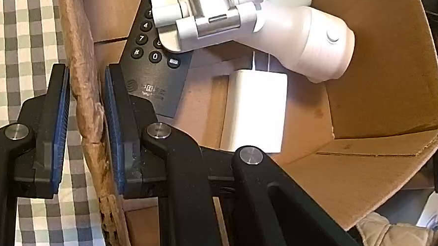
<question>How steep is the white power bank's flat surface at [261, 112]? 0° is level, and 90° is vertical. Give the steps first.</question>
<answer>Normal (right, down, forward): (0.34, -0.05, -0.94)
Up: (0.37, 0.01, -0.93)
Result: 4 deg</answer>
